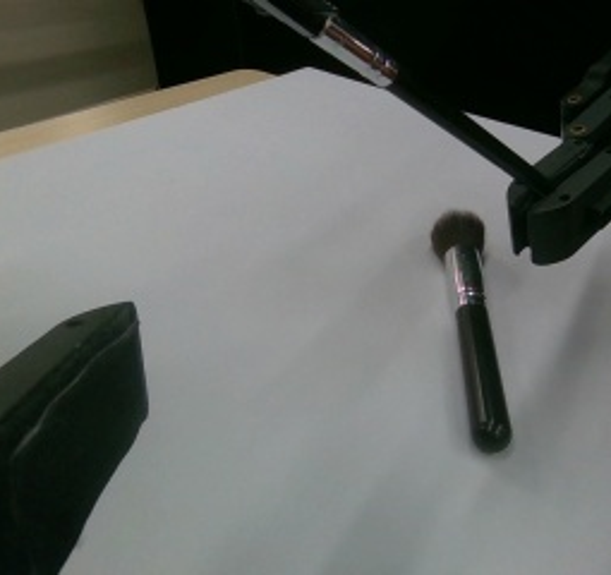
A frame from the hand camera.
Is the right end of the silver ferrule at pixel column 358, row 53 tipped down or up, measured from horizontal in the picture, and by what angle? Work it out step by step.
Ends: right column 395, row 79; left column 320, row 25
Result: 35 degrees down
